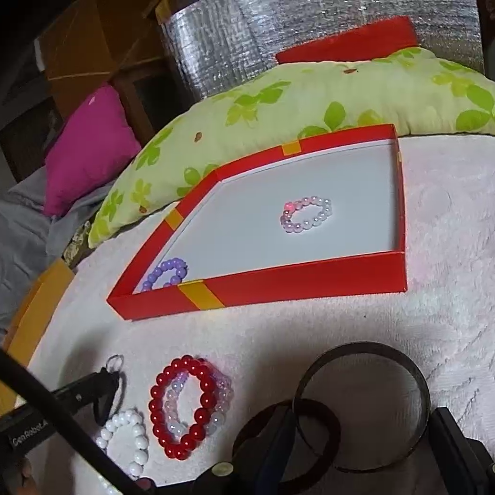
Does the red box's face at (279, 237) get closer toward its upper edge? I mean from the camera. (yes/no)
no
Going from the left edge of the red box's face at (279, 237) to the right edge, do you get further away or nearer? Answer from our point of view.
nearer
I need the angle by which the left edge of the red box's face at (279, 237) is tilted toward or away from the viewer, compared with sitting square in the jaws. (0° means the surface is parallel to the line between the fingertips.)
away by 11°
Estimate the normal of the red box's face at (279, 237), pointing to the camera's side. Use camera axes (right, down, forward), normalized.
[-0.44, -0.75, -0.49]
